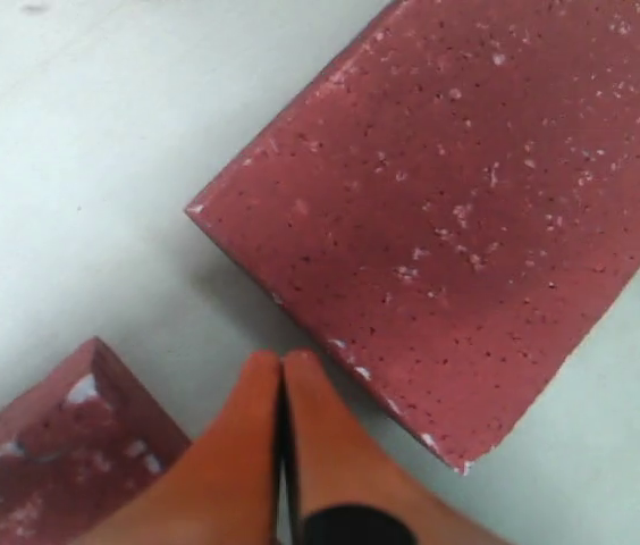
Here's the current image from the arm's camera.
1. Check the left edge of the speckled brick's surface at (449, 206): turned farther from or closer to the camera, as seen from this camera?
closer
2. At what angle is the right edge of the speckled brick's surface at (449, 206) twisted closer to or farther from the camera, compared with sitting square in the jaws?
14 deg farther
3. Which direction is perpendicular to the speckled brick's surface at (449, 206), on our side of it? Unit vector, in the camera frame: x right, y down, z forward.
[0.31, 0.06, -0.95]
